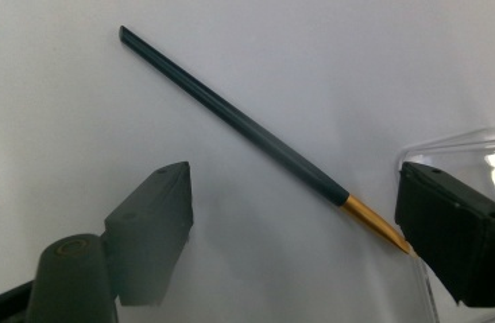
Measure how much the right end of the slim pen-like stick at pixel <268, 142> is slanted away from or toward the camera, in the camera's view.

away by 5°

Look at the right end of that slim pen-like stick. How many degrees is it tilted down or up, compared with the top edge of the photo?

down by 37°

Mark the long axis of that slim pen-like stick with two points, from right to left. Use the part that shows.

<411, 250> and <118, 31>

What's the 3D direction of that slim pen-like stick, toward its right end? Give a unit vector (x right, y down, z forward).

x=0.80, y=0.59, z=0.04

